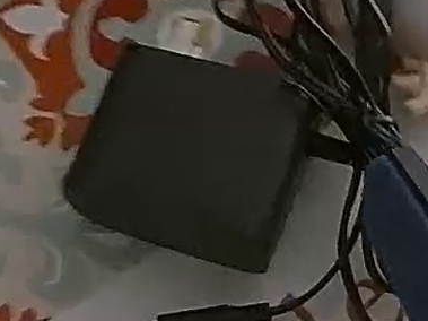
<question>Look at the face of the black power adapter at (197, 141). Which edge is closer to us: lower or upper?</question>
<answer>lower</answer>
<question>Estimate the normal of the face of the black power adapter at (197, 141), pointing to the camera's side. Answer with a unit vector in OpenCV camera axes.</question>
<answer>(-0.09, -0.29, -0.95)</answer>
